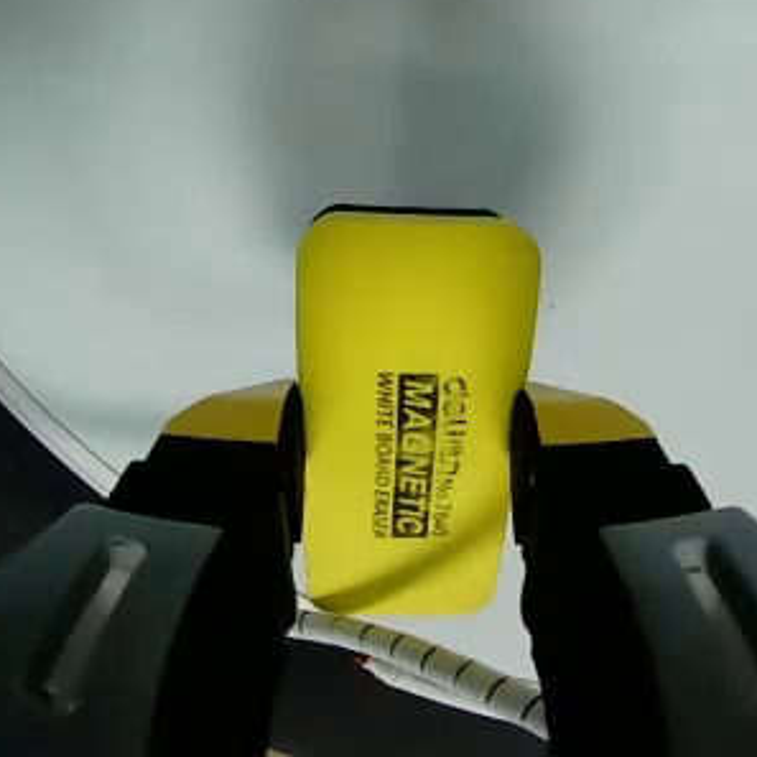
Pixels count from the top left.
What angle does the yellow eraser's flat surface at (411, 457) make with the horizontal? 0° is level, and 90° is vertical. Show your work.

Normal (right, down, forward): [-0.02, 0.38, -0.92]
Up: [-0.01, 0.40, -0.92]
Result: 1 degree.

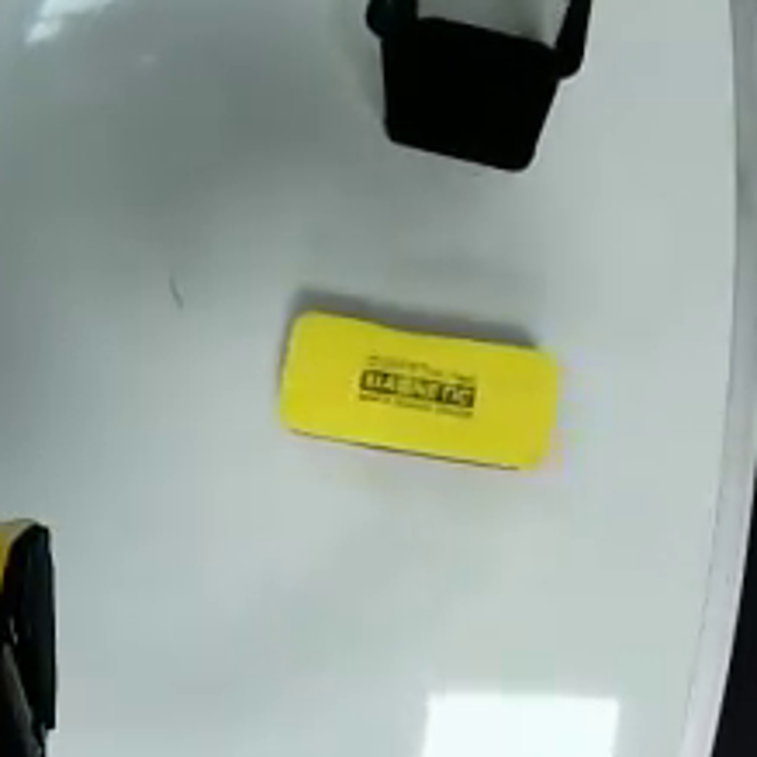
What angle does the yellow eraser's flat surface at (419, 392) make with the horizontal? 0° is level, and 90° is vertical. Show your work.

Normal (right, down, forward): [-0.05, -0.11, -0.99]
Up: [-0.04, -0.12, -0.99]
Result: 1 degree.

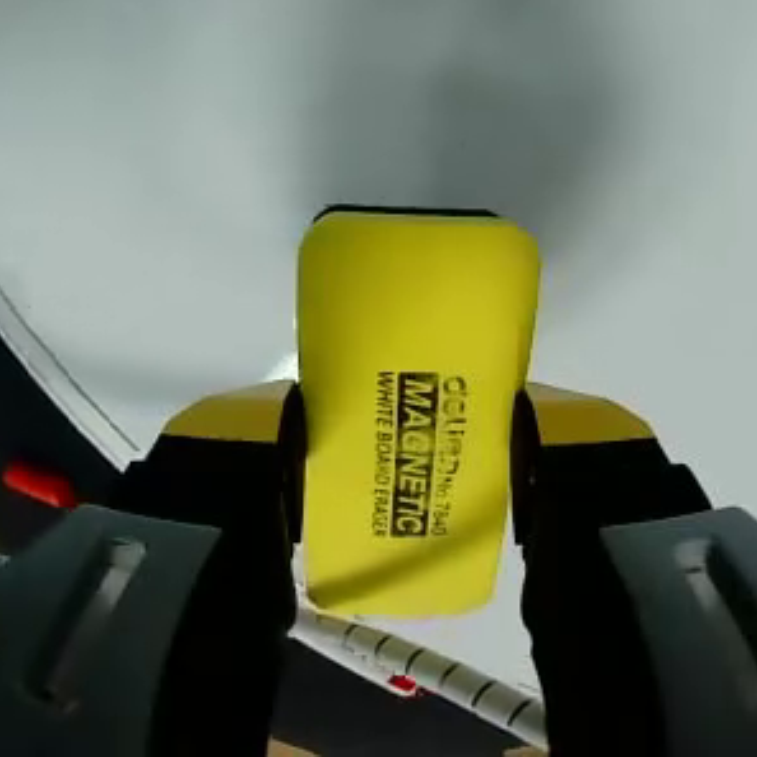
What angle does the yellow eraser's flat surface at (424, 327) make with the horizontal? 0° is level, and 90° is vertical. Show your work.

Normal (right, down, forward): [0.03, 0.26, -0.97]
Up: [-0.05, 0.43, -0.90]
Result: 12 degrees.

